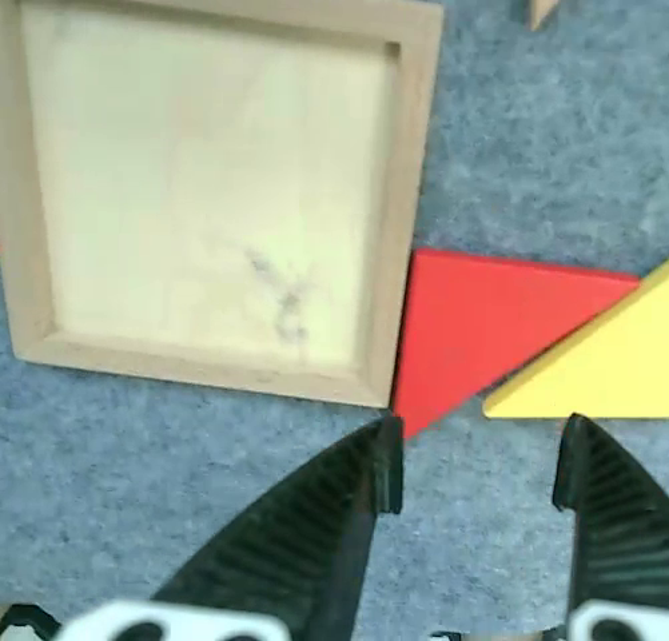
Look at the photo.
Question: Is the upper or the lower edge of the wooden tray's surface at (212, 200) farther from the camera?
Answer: Lower.

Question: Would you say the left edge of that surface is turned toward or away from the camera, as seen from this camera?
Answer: Away.

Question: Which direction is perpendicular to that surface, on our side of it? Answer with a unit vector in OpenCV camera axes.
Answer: x=-0.26, y=0.39, z=-0.88

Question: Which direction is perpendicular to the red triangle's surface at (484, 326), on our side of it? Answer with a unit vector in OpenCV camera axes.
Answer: x=-0.19, y=0.41, z=-0.89

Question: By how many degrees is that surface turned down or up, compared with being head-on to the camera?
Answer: Down by 25°.

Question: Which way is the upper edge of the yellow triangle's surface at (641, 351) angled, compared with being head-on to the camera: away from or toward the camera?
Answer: Toward.

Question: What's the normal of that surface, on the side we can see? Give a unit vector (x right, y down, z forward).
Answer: x=-0.17, y=0.41, z=-0.90

